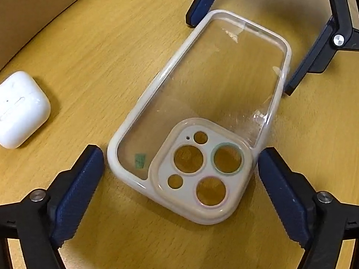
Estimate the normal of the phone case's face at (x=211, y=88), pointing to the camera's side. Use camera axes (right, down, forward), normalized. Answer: x=0.09, y=-0.34, z=-0.94
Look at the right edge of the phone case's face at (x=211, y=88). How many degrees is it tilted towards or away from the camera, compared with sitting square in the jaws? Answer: Away by 4°
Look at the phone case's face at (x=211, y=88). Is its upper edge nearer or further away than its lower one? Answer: Further away
